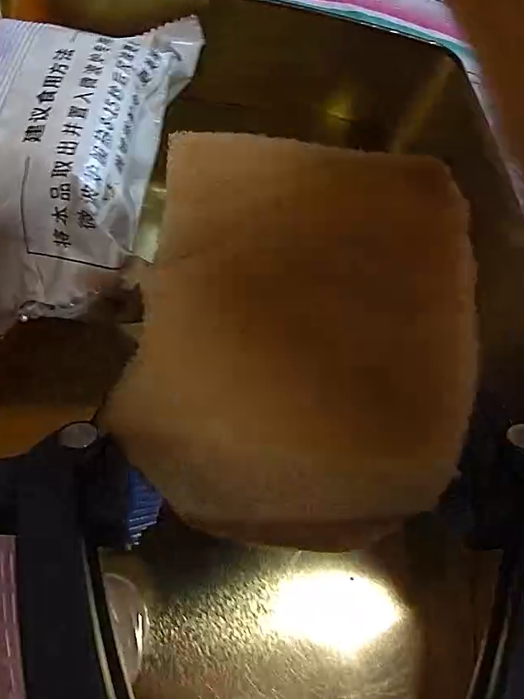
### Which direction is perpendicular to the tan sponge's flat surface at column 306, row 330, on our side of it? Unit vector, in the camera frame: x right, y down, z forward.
[-0.08, -0.13, -0.99]

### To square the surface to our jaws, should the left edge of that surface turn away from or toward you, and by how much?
turn it toward me by 1 degree

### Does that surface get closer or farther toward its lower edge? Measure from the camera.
closer

